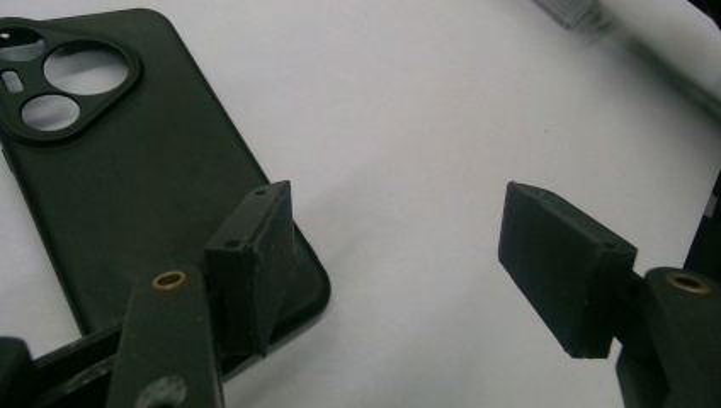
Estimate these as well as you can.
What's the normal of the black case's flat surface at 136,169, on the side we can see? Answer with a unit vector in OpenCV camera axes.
(0.30, -0.44, -0.85)
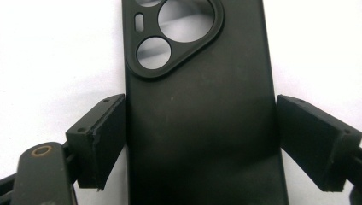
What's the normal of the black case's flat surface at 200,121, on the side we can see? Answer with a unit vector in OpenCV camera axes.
(-0.03, -0.12, -0.99)
